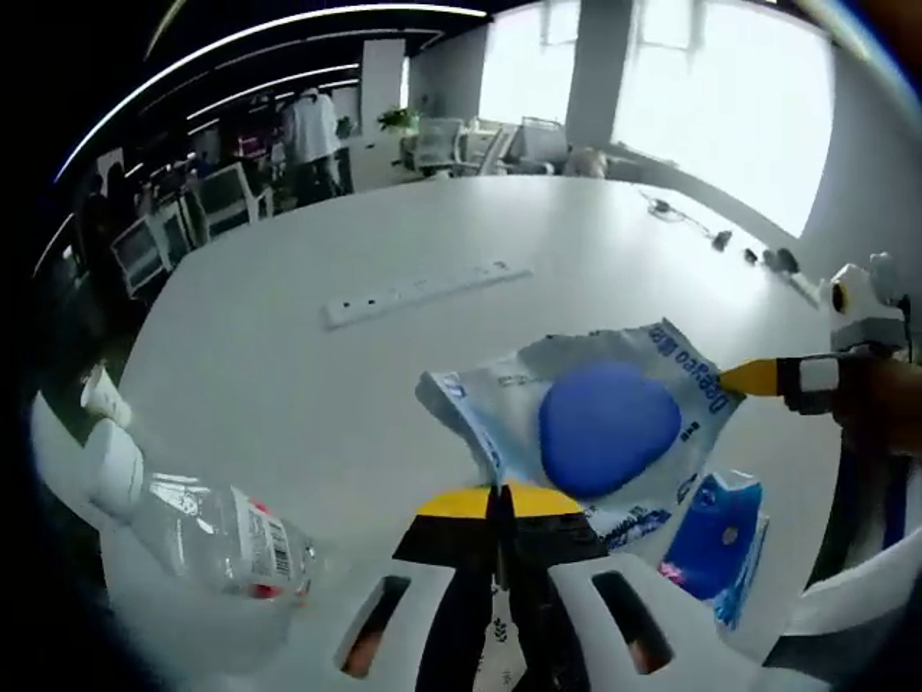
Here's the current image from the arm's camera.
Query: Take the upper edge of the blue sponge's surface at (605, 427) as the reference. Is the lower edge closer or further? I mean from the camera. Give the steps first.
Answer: Normal (right, down, forward): [0.01, -0.63, -0.78]
Result: closer
